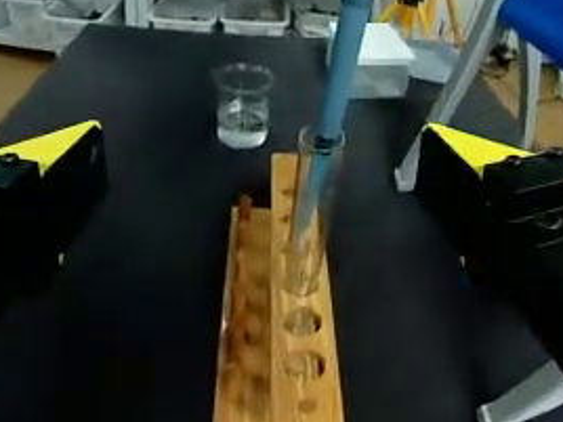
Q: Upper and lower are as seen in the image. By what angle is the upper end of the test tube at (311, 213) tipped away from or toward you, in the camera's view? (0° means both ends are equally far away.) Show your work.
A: Ends: upper (324, 130); lower (296, 294)
Axis, lower to upper (right, down, forward): [0.07, -0.69, -0.72]
Result: 48° toward
